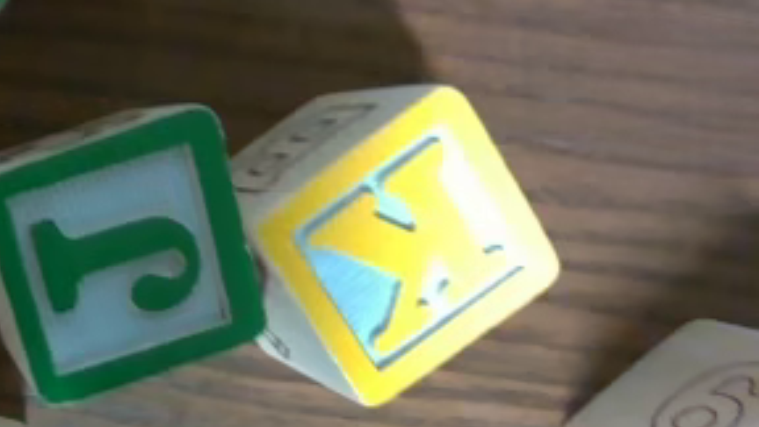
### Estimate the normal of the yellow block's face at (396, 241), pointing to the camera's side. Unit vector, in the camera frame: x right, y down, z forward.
x=0.50, y=0.10, z=-0.86

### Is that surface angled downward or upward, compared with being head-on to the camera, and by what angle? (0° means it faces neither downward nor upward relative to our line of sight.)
Downward by 9 degrees

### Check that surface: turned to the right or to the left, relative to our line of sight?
To the right

